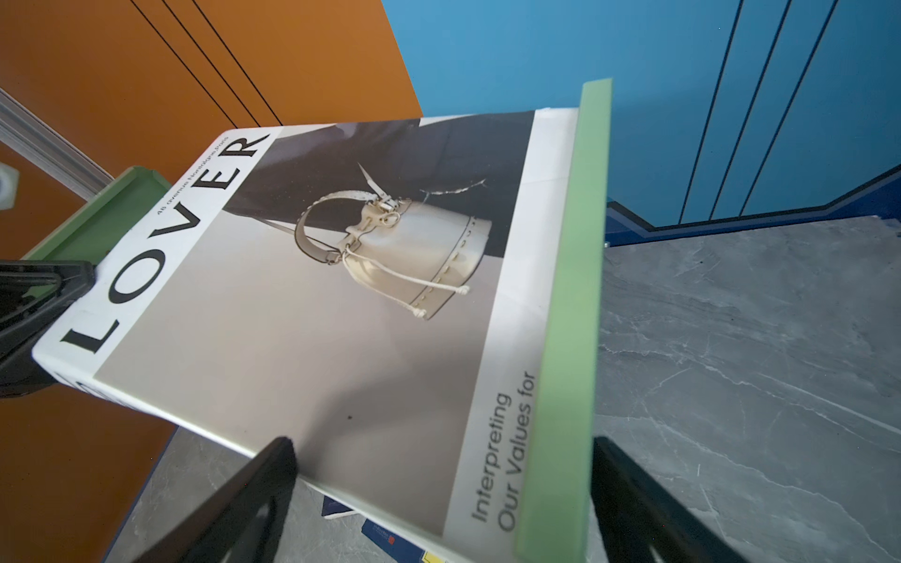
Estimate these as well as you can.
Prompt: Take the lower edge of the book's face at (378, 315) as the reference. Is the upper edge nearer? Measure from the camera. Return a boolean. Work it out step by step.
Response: Normal (right, down, forward): x=-0.23, y=-0.53, z=-0.82
Result: false

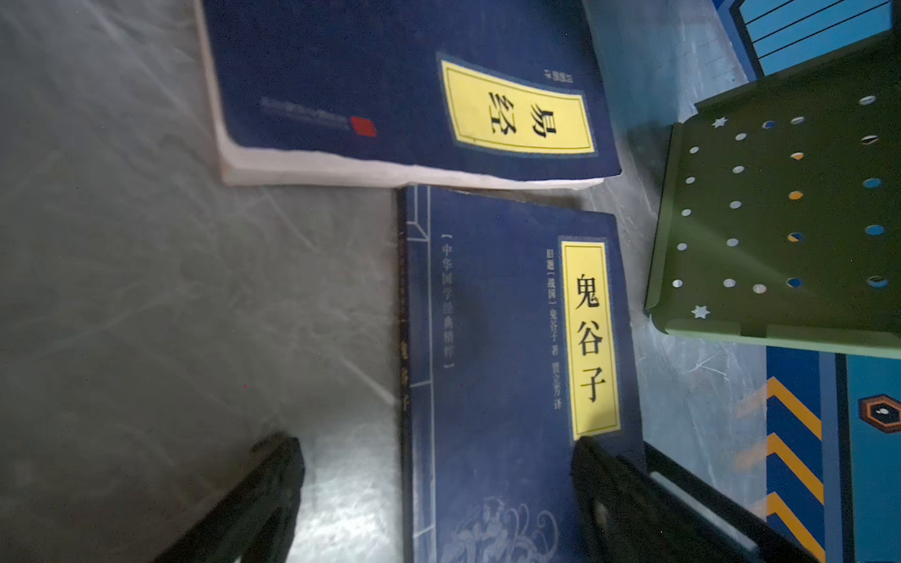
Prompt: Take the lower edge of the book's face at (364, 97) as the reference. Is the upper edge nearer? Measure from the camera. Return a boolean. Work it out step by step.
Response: Normal (right, down, forward): x=0.66, y=-0.14, z=-0.74
Result: false

